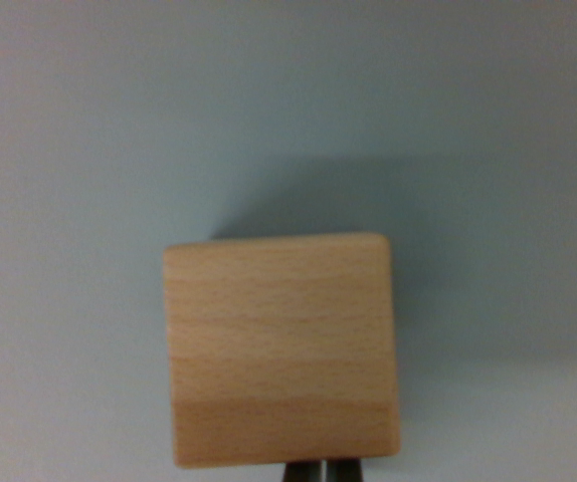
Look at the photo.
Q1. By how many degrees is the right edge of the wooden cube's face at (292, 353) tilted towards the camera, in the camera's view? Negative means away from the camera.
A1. 4

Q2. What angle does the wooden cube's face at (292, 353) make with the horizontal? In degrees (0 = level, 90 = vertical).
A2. 4°.

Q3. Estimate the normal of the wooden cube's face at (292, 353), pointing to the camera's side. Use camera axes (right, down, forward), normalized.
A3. [-0.08, 0.00, -1.00]

